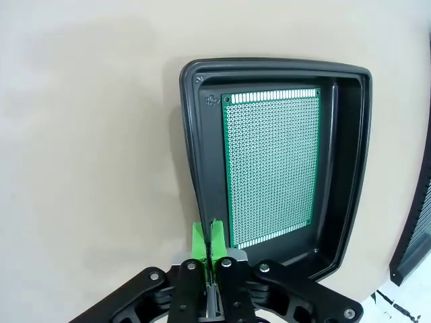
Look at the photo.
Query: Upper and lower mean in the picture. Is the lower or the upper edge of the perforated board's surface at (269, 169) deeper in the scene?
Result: the lower edge
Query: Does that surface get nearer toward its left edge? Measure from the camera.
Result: yes
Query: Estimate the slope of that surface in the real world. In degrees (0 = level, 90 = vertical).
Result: 3°
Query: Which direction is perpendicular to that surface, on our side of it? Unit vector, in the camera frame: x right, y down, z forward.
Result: x=0.30, y=0.30, z=-0.90
